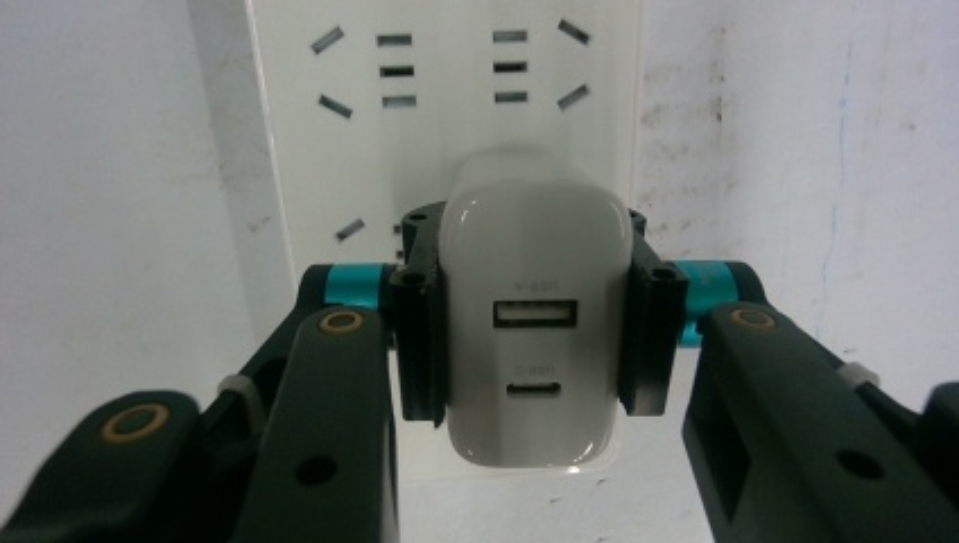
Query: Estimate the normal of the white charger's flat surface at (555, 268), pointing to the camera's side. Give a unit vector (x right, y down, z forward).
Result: x=0.01, y=0.35, z=-0.94
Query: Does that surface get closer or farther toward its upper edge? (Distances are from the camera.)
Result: closer
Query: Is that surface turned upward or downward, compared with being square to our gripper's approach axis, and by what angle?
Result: downward by 3 degrees
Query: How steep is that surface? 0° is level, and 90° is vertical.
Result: 4 degrees
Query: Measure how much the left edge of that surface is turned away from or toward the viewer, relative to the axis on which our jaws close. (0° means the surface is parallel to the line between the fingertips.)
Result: 0 degrees
